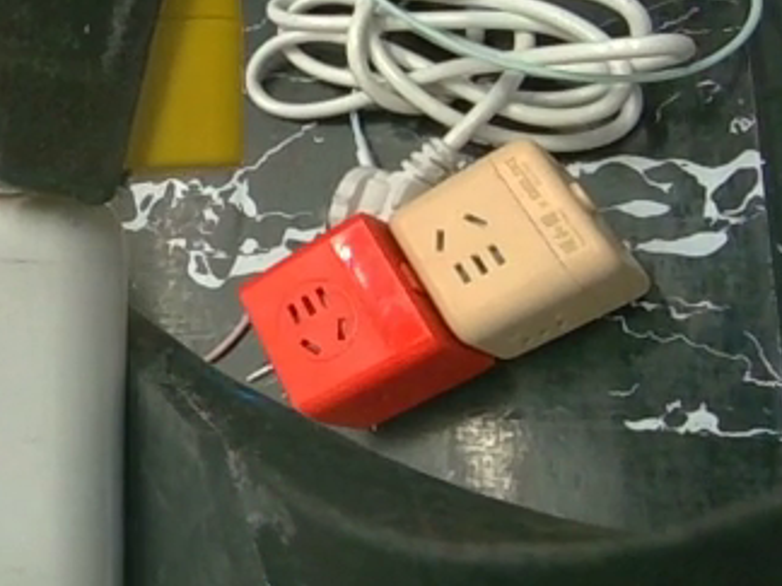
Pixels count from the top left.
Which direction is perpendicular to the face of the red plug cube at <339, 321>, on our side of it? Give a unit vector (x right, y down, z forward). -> (-0.37, -0.15, -0.92)
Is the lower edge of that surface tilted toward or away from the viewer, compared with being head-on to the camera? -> toward
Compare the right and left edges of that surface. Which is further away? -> left
